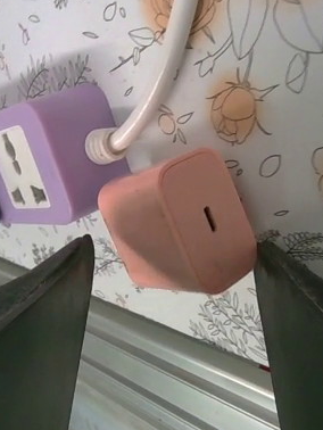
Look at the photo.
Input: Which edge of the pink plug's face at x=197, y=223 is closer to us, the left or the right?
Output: the left edge
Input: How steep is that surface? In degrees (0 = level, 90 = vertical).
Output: 75°
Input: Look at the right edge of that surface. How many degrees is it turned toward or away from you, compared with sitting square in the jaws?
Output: away from me by 28°
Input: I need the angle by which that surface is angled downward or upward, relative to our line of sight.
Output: 0°
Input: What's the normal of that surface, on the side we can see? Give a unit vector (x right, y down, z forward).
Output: x=0.43, y=-0.01, z=-0.90
